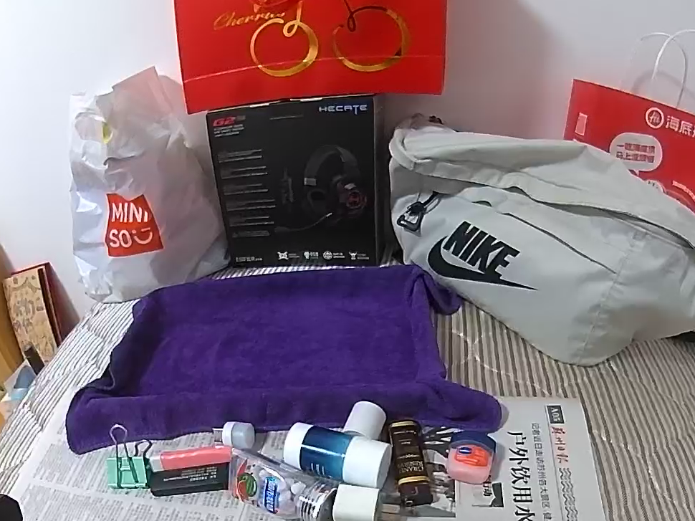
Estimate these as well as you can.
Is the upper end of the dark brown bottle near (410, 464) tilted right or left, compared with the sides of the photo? left
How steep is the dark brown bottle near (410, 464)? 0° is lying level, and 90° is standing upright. 1°
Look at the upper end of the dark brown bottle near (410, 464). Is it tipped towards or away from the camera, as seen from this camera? away
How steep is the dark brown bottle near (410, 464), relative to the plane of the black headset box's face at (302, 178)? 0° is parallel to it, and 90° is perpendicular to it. 79°
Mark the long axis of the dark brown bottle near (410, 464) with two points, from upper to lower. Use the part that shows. (402, 420) and (417, 508)
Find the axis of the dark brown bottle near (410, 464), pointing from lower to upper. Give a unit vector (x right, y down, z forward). (-0.03, -0.45, 0.89)
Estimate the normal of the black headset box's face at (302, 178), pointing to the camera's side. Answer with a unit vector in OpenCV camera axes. (-0.16, 0.46, -0.87)
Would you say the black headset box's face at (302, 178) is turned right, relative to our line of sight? no
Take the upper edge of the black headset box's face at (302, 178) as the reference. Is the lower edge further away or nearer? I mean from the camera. further away
